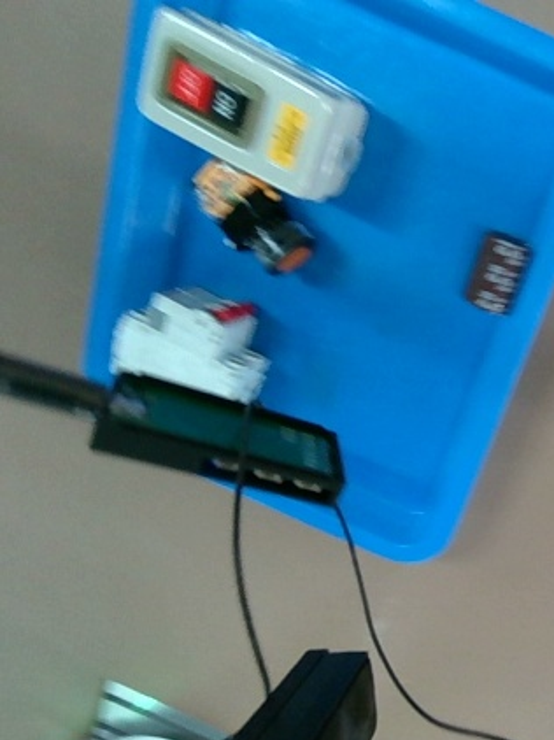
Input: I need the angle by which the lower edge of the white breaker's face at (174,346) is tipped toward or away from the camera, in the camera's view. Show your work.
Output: Normal (right, down, forward): x=-0.45, y=0.27, z=-0.85
Result: 17° away from the camera
